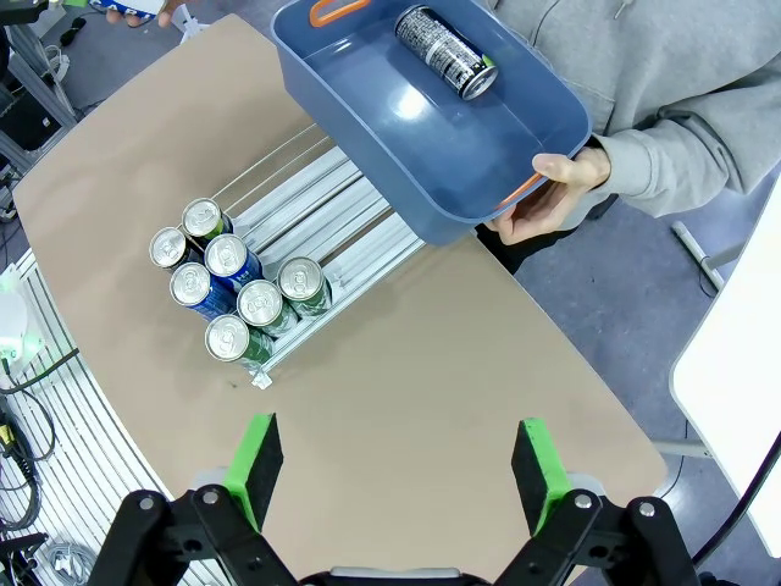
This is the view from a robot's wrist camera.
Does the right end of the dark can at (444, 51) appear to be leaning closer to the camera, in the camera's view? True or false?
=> True.
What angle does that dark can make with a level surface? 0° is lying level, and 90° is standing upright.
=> 3°.
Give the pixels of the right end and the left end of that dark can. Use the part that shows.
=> (484, 91) and (403, 12)
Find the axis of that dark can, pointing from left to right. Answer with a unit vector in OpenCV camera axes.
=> [0.60, 0.79, -0.09]
